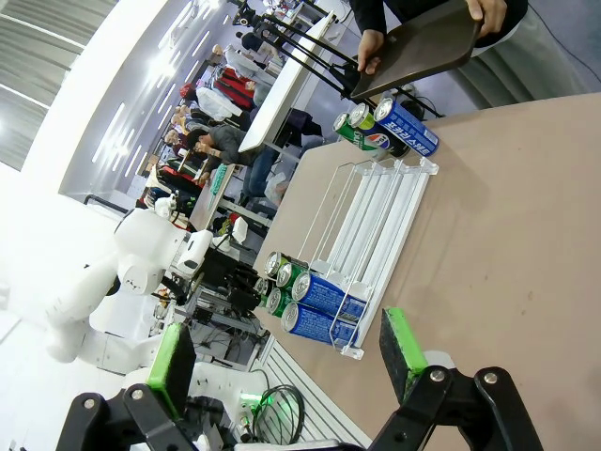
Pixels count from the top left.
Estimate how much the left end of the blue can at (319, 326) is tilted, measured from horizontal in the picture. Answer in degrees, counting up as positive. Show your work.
Ends: left (282, 314); right (356, 338)
Result: 18
